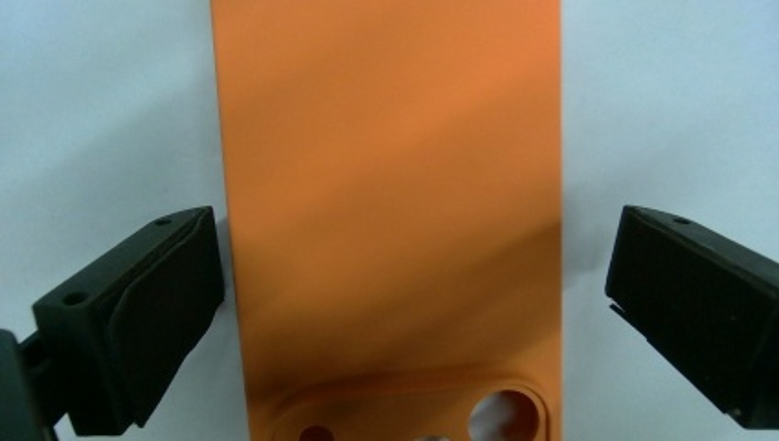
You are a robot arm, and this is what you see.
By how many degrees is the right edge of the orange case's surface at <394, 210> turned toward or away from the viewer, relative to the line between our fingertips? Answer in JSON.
{"direction": "away", "degrees": 4}
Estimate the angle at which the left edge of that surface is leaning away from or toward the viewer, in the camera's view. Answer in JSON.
{"direction": "toward", "degrees": 5}
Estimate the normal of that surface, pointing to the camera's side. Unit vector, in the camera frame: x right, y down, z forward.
(0.07, 0.11, -0.99)
